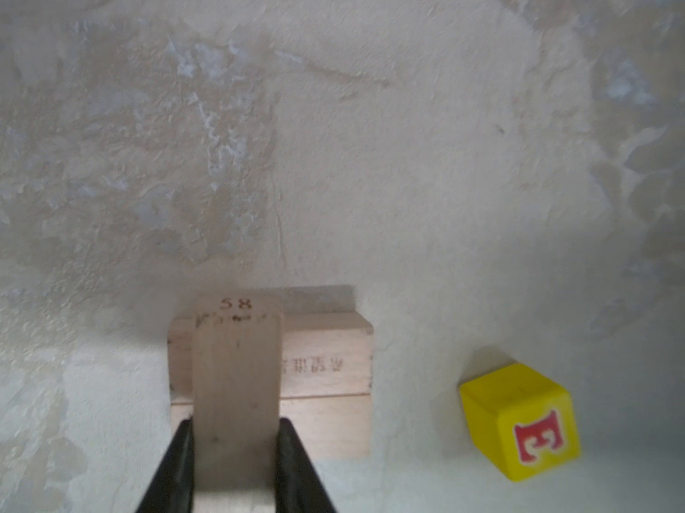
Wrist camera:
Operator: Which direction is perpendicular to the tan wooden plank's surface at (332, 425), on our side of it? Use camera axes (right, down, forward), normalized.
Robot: (0.36, 0.21, -0.91)
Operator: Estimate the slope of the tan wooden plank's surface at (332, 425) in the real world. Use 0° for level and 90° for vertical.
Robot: 1 degree.
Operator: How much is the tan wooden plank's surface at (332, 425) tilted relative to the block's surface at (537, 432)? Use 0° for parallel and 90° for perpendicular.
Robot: 2 degrees.
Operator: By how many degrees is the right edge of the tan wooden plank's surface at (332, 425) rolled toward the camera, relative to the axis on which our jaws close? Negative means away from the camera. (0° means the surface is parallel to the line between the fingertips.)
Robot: -1
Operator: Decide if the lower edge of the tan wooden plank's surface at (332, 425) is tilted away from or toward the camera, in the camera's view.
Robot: Away.
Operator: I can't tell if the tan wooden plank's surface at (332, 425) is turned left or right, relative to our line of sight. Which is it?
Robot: Right.
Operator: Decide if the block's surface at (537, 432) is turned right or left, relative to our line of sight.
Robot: Right.
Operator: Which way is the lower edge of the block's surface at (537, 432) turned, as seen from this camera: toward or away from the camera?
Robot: Away.
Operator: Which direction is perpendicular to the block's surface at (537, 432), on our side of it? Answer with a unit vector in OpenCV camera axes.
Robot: (0.35, 0.18, -0.92)
